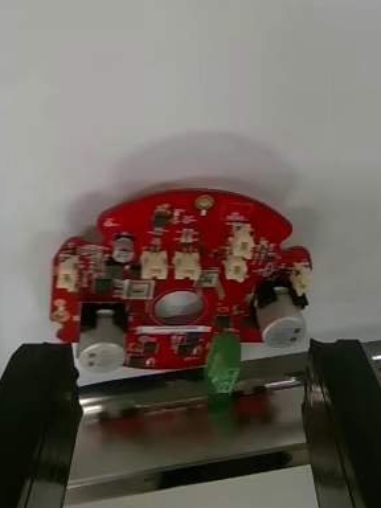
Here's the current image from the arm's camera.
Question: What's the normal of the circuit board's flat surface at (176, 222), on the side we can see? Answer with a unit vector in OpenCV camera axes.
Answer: x=0.14, y=0.70, z=-0.70

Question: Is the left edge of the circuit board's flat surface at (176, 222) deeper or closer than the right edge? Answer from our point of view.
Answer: Closer.

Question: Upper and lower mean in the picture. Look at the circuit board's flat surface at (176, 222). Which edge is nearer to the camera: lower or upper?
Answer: Upper.

